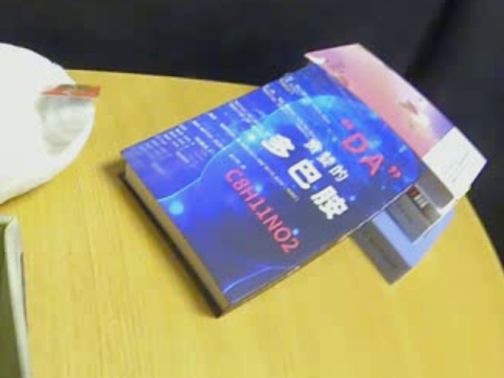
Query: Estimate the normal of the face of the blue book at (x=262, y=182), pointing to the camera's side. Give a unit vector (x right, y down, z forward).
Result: [0.25, -0.55, -0.79]
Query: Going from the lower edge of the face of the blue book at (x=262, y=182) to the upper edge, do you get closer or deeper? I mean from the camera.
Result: deeper
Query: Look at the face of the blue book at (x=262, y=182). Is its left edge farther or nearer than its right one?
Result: nearer
